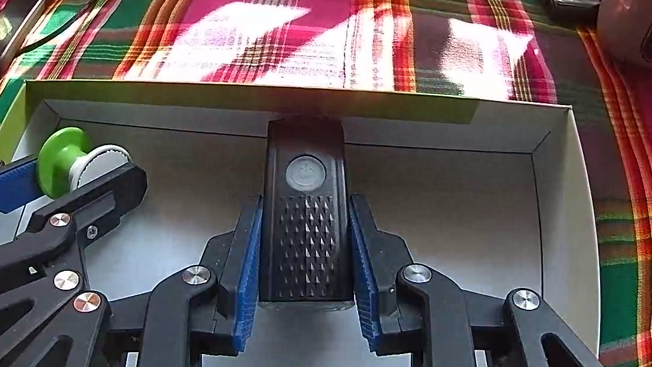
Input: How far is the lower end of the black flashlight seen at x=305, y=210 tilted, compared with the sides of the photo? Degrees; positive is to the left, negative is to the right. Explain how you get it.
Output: Ends: lower x=305, y=304; upper x=305, y=115
Result: 0
